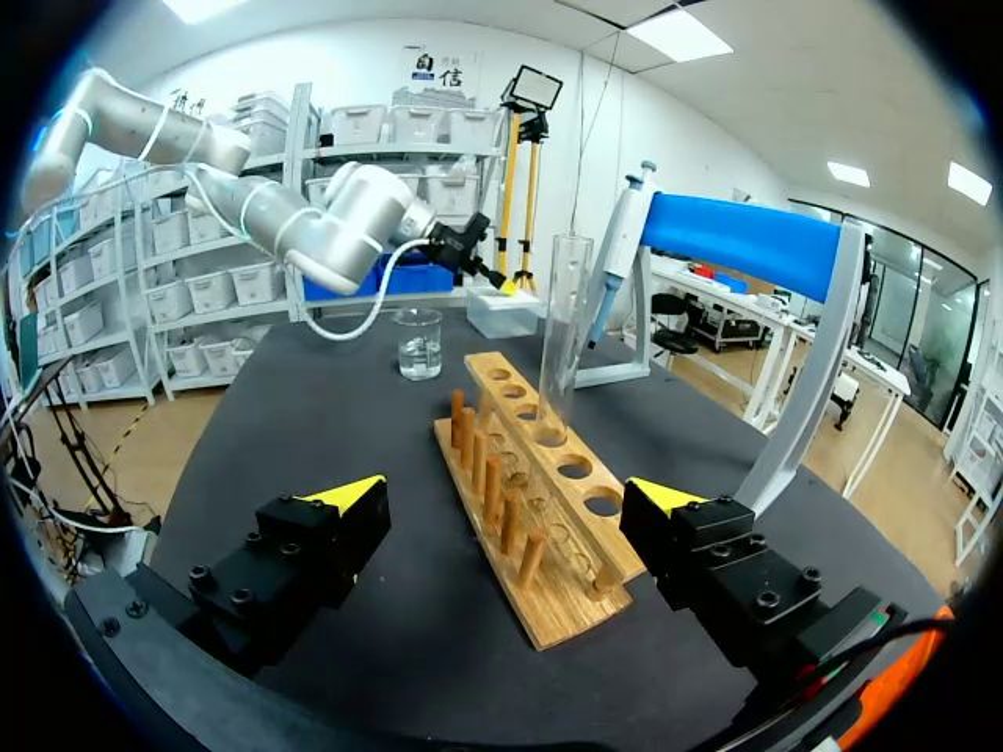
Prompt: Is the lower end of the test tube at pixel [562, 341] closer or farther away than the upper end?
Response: Farther away.

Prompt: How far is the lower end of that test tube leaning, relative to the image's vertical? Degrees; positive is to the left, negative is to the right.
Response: 7

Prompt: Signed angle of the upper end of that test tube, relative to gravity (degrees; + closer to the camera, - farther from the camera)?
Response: 5

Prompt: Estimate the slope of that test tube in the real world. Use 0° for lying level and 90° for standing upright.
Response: 85°.

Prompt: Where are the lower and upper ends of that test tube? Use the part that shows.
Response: [547, 446] and [573, 235]

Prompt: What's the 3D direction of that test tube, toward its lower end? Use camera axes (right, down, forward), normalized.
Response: (-0.02, 0.85, 0.53)

